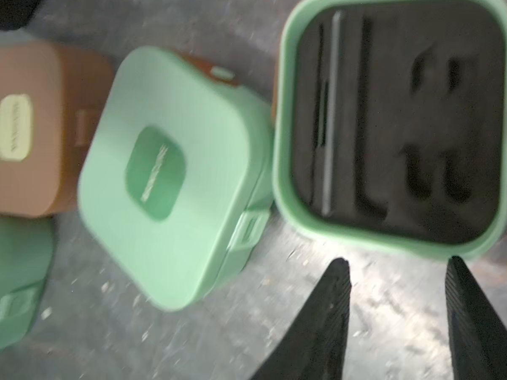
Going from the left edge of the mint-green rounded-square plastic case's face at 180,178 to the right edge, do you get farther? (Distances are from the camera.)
No.

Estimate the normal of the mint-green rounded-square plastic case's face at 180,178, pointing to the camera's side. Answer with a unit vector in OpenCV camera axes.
[-0.68, 0.13, -0.72]

